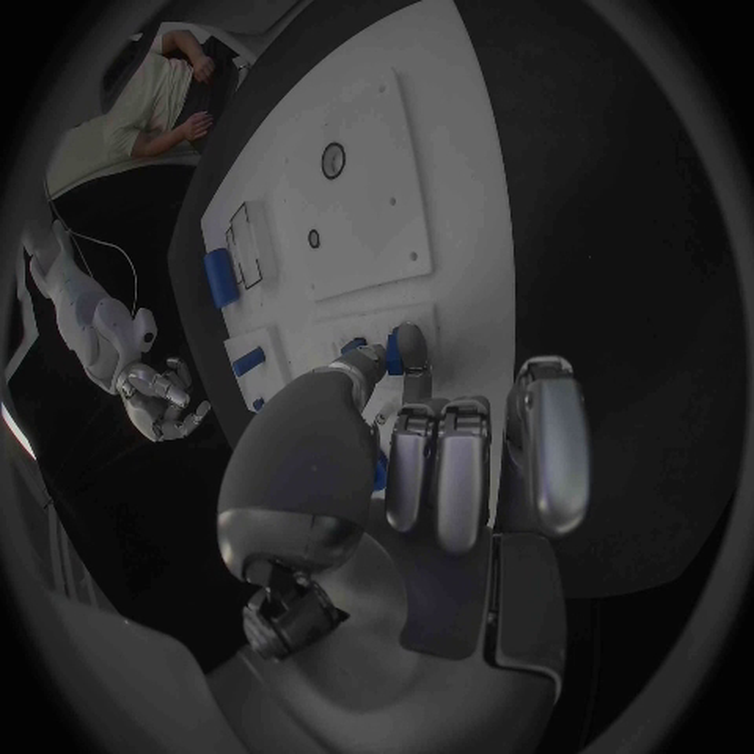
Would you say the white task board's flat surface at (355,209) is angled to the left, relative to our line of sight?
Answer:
yes
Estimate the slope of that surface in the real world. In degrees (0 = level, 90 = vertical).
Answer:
1 degree
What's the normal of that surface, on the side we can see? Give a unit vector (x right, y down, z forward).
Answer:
[-0.49, 0.41, -0.77]
